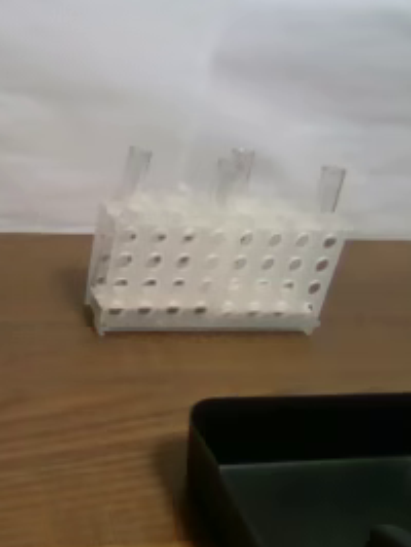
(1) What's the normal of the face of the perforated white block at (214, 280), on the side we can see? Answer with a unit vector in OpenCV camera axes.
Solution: (0.36, 0.43, -0.83)
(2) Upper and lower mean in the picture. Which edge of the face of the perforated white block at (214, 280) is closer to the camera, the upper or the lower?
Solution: The upper edge.
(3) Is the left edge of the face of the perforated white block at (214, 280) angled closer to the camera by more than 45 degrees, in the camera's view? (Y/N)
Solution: N
